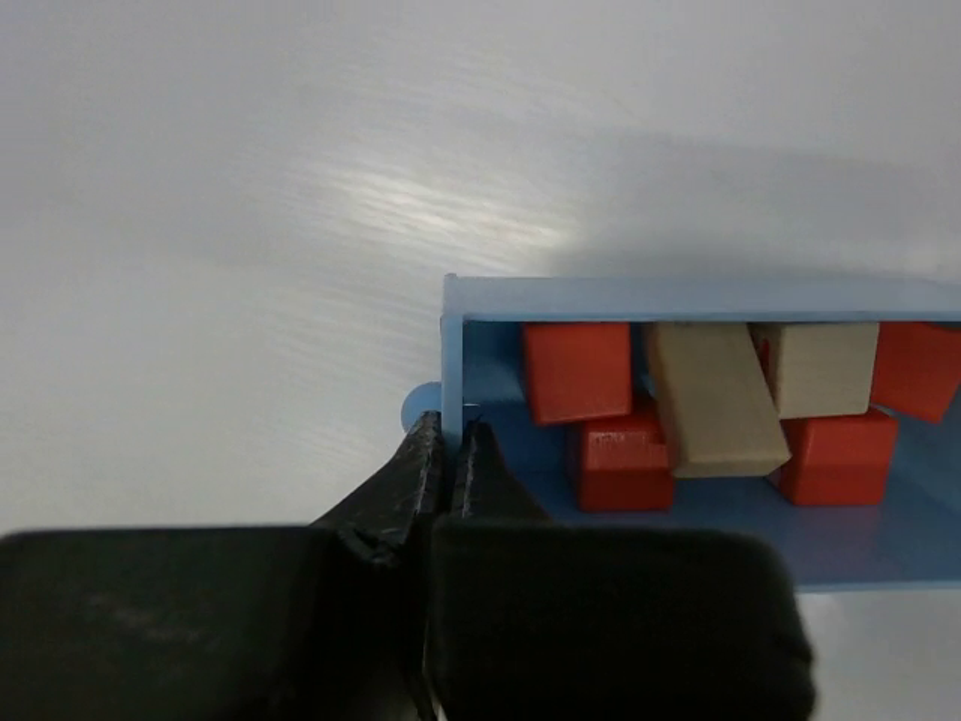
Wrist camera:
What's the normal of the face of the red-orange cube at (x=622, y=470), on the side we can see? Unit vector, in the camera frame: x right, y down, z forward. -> x=-0.02, y=0.23, z=-0.97
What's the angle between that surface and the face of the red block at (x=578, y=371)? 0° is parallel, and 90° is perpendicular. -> 4°
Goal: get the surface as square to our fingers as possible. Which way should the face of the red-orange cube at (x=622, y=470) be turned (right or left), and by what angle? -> Turn it 1° right
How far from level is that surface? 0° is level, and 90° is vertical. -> 10°
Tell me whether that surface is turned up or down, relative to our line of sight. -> Down
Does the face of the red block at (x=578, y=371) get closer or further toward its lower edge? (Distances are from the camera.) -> Further
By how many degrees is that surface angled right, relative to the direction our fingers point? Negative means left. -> 2
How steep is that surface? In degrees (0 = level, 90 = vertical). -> 11°
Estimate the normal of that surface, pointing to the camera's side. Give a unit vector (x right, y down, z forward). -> x=0.02, y=0.17, z=-0.99
